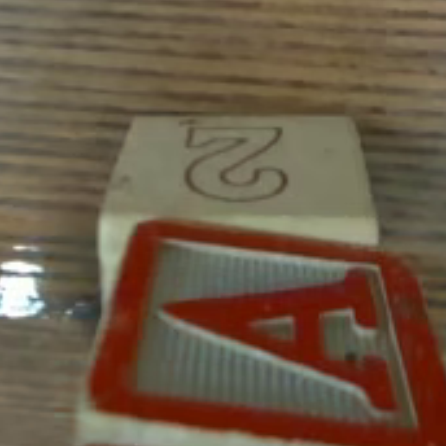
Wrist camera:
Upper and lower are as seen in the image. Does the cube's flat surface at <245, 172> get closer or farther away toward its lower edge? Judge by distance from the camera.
closer
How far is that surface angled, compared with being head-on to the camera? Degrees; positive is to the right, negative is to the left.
0
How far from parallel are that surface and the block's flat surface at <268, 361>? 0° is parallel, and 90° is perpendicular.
3°
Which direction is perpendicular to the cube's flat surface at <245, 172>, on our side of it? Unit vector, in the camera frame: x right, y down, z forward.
[-0.01, -0.86, -0.51]
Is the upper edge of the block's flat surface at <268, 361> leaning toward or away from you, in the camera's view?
away
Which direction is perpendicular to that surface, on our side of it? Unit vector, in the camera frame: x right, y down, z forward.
[0.04, -0.86, -0.52]
